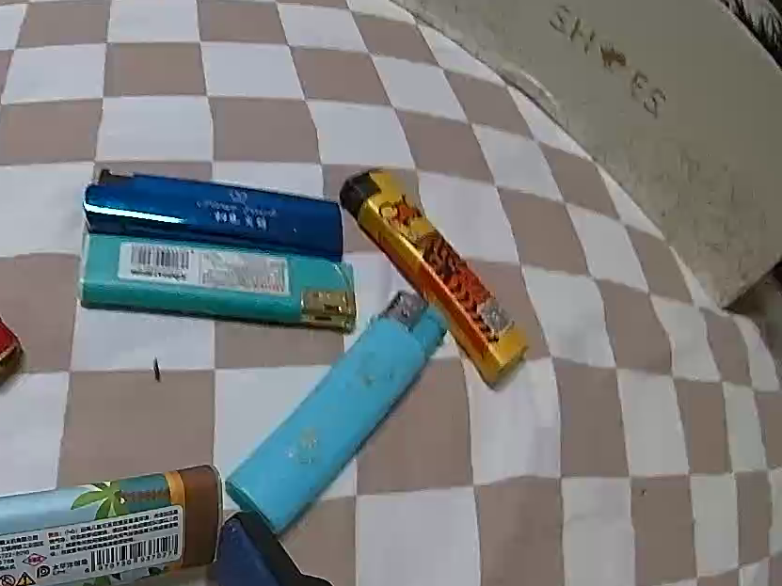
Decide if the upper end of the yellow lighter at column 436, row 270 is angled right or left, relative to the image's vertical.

left

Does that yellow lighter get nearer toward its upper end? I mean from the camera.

no

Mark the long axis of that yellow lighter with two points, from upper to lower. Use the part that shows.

column 352, row 175 and column 510, row 372

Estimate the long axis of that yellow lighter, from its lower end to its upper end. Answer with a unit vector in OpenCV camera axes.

(-0.63, -0.75, 0.21)

